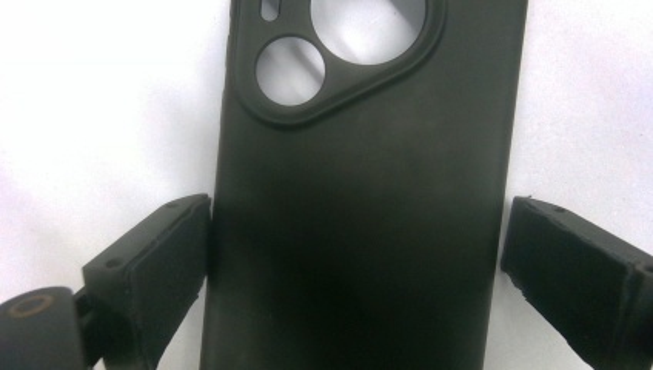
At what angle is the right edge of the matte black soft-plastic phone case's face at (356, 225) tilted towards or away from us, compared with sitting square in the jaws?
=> 2 degrees towards us.
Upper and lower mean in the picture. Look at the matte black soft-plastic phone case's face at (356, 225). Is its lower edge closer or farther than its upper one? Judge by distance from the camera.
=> Farther.
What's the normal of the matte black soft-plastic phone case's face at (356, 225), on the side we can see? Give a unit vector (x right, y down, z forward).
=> (-0.03, 0.08, -1.00)
